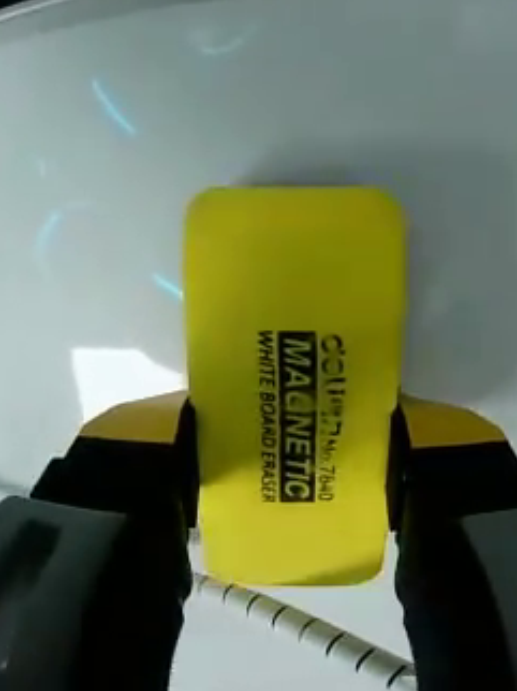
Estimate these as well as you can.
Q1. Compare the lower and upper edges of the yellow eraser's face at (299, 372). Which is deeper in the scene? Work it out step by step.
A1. Normal (right, down, forward): x=-0.07, y=0.24, z=-0.97
Result: Lower.

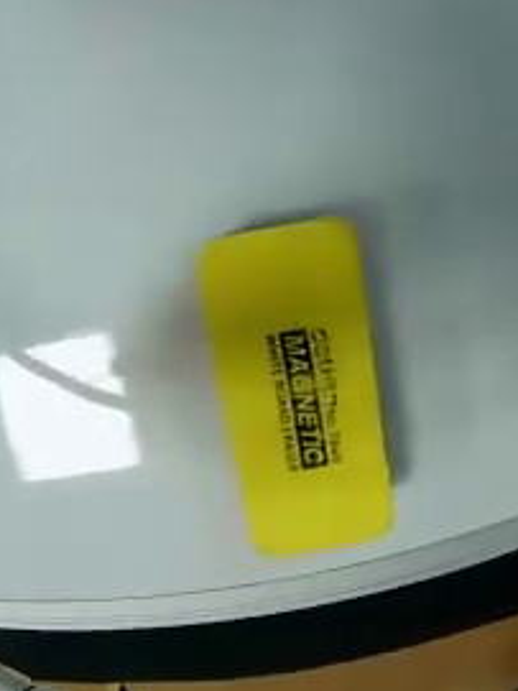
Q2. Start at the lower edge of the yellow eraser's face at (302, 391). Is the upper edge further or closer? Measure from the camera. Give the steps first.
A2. Normal (right, down, forward): x=-0.05, y=0.17, z=-0.98
Result: Closer.

